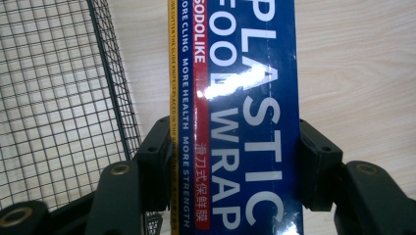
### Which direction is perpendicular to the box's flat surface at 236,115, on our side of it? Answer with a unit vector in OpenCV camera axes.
[0.12, -0.08, -0.99]

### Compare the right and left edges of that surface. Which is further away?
the right edge

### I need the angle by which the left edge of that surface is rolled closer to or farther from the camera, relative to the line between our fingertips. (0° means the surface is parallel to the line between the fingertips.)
7 deg closer to the camera

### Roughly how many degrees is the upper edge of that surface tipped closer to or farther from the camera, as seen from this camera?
6 deg farther from the camera

